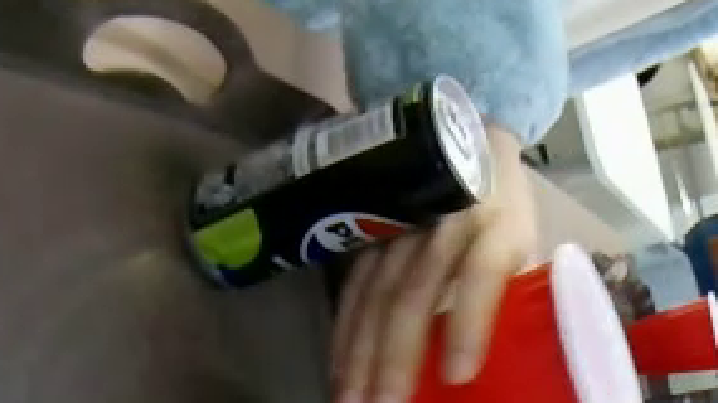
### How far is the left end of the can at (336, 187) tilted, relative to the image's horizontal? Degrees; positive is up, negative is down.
-22

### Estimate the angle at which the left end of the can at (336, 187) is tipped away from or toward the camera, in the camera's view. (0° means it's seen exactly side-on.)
23 deg away from the camera

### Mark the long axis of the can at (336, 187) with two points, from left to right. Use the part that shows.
(191, 252) and (486, 131)

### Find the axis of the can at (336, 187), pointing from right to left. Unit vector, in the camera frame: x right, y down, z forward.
x=-0.87, y=0.34, z=0.36

